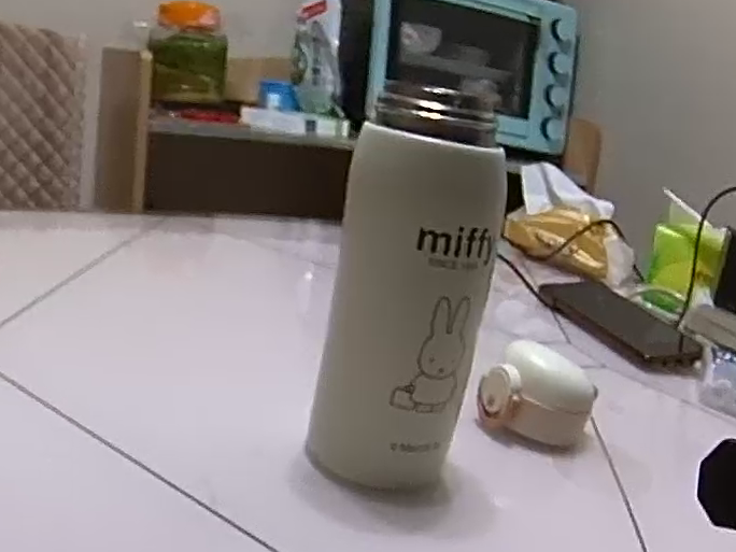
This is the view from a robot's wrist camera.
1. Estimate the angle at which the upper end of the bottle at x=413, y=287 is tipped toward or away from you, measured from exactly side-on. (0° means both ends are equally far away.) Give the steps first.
Ends: upper x=439, y=86; lower x=370, y=487
Axis, lower to upper (right, down, forward): x=0.16, y=-0.96, z=-0.21
Result: 13 degrees toward me.
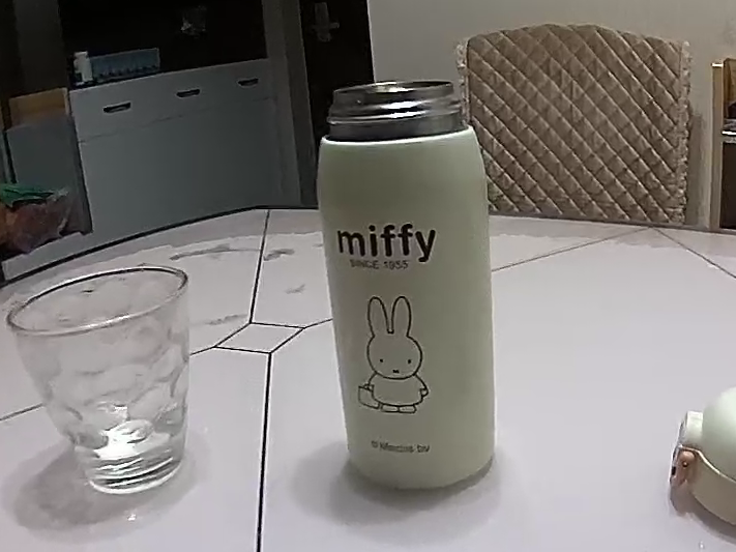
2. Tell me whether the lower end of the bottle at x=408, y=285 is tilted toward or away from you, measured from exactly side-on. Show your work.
Ends: lower x=423, y=488; upper x=390, y=82
Axis, upper to lower (right, down, forward): x=0.09, y=0.96, z=0.28
Result: Away from me.
